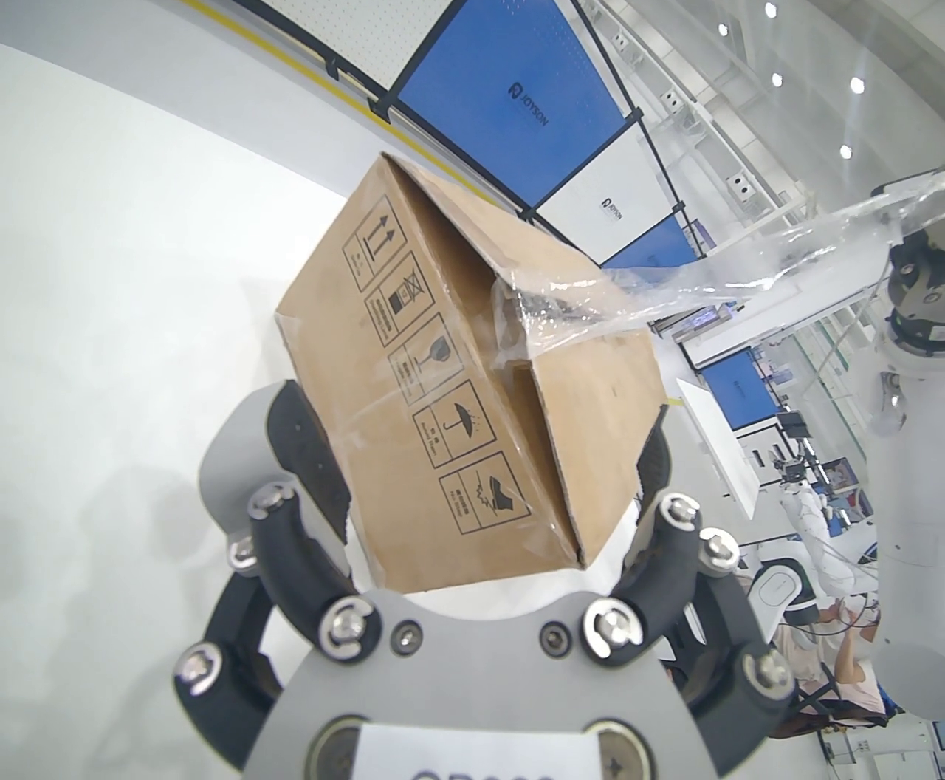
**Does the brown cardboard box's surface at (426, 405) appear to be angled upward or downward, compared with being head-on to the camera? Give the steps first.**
Normal (right, down, forward): [-0.58, 0.13, -0.80]
Result: Down

